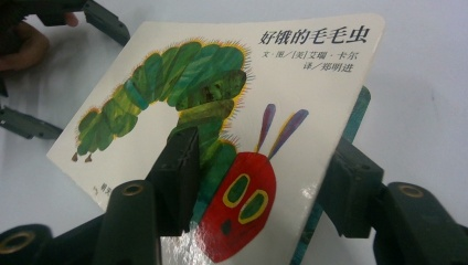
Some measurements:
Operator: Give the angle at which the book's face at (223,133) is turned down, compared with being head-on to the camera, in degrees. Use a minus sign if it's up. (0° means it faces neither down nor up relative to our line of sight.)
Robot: -26
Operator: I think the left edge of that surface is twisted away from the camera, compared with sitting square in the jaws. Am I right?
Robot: yes
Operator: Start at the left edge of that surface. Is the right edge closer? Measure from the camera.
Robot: yes
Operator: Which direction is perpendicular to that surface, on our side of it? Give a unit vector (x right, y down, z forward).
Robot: x=-0.43, y=-0.40, z=-0.81
